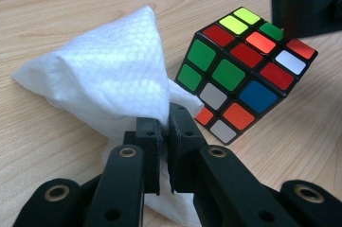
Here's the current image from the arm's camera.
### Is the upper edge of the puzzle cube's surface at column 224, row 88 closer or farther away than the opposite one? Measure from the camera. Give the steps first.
Normal (right, down, forward): x=-0.62, y=0.51, z=-0.60
Result: closer

